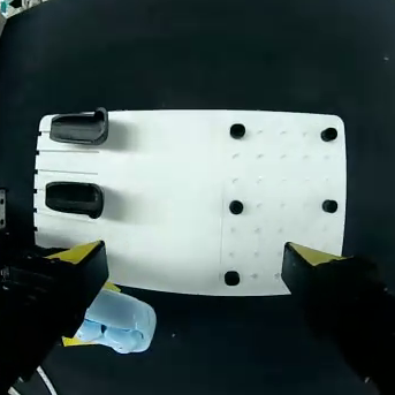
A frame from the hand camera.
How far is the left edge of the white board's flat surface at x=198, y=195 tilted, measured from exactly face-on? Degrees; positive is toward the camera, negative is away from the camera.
-5

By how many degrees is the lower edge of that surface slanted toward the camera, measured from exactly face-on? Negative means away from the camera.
-2

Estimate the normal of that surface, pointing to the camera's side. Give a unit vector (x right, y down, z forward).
[-0.09, 0.05, -0.99]

